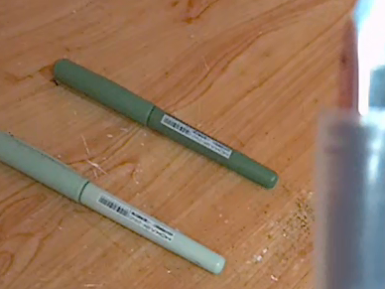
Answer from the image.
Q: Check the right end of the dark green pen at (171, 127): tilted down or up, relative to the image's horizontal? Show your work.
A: Ends: right (276, 182); left (54, 65)
Result: down
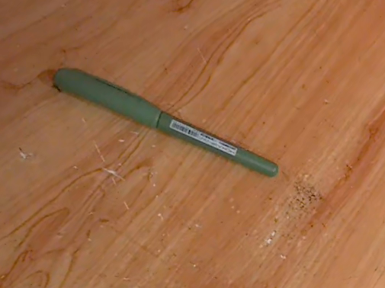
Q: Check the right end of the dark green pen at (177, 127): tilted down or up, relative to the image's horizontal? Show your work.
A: Ends: right (277, 173); left (55, 72)
Result: down
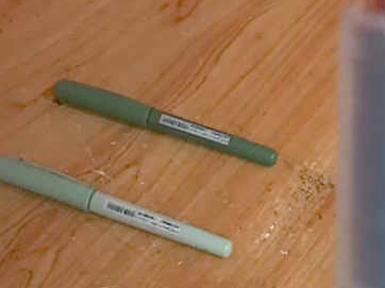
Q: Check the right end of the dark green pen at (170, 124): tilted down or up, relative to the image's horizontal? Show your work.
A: Ends: right (277, 159); left (54, 86)
Result: down
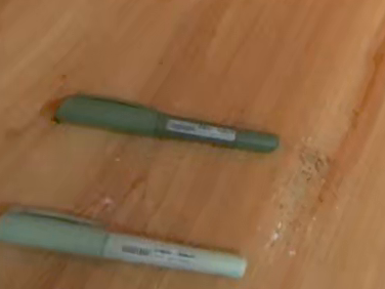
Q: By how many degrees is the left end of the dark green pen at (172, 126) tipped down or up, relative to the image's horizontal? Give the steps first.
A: Ends: left (57, 105); right (277, 146)
Result: 11° up
